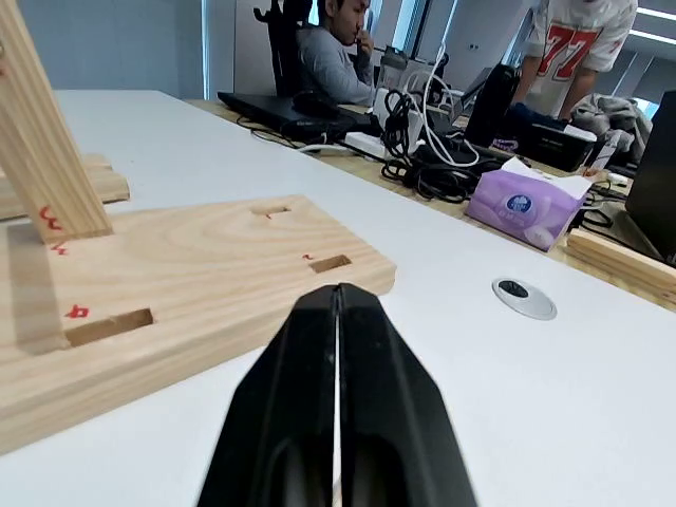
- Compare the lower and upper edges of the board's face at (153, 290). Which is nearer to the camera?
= lower
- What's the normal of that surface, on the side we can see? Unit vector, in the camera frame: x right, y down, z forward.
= [0.20, -0.83, -0.52]
